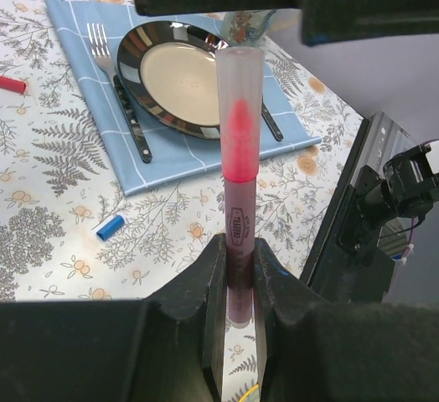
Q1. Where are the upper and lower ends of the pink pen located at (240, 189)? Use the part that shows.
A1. (241, 47) and (239, 327)

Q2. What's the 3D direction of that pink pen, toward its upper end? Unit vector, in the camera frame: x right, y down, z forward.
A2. (-0.03, -0.85, -0.53)

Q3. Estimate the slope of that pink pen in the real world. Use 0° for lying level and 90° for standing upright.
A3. 52 deg.

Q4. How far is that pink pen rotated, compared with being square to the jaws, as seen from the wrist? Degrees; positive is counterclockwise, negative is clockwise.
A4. -1

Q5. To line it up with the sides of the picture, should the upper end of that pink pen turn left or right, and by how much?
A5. 0 deg.

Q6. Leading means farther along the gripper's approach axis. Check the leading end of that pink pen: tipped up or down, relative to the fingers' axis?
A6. Up.

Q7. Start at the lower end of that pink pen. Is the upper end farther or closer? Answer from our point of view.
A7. Closer.

